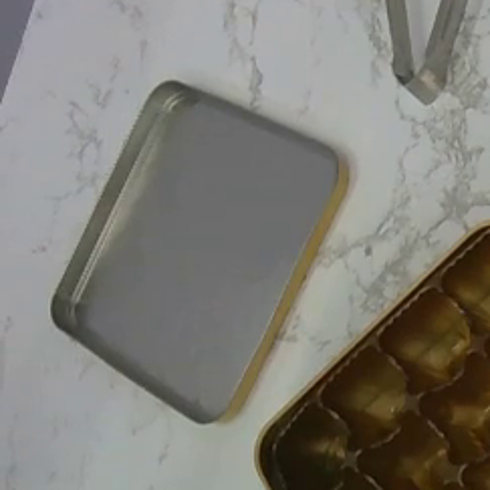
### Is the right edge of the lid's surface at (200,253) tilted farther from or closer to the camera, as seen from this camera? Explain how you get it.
Normal (right, down, forward): [-0.70, -0.31, -0.64]
Result: Closer to the camera.

